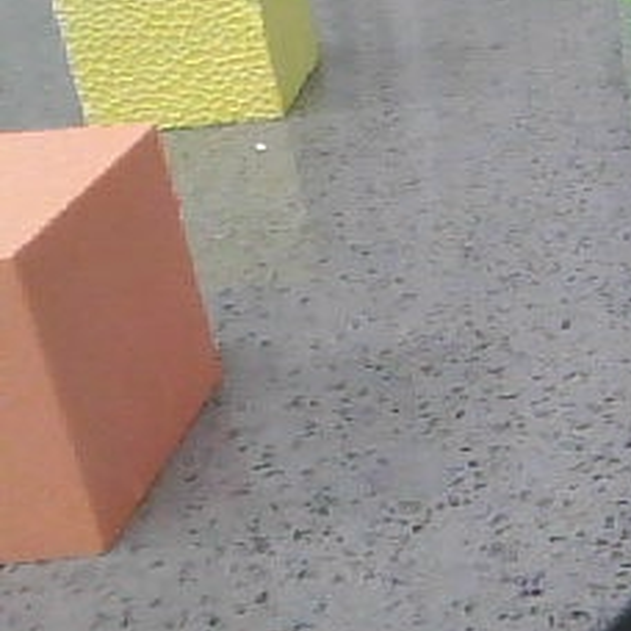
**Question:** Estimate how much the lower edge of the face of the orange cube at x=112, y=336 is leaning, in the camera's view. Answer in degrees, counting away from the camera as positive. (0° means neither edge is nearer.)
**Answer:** -6

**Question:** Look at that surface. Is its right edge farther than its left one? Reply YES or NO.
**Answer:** YES

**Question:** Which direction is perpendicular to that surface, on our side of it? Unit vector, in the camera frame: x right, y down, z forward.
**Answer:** [0.94, -0.06, -0.32]

